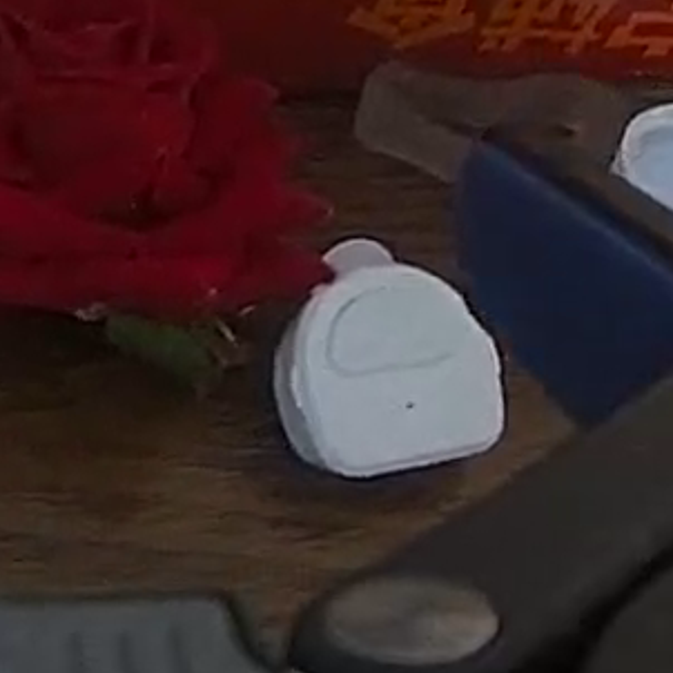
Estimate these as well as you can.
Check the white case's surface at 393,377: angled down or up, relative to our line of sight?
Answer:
up
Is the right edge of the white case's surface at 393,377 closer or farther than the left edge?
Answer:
farther
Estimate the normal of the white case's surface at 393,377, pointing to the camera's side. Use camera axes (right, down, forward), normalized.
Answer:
x=0.38, y=-0.31, z=-0.87
